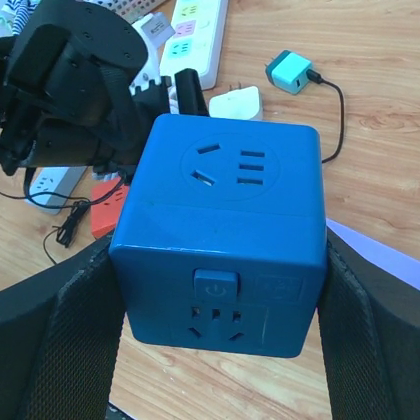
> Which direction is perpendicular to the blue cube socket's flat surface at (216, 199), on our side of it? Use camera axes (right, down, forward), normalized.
x=-0.01, y=-0.60, z=-0.80
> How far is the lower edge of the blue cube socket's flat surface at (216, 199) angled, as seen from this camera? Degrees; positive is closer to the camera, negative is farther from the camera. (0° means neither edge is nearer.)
38
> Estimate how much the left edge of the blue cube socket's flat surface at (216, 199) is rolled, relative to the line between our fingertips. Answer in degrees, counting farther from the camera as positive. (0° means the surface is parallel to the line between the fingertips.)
-3
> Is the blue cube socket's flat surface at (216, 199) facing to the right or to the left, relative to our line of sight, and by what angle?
0°.
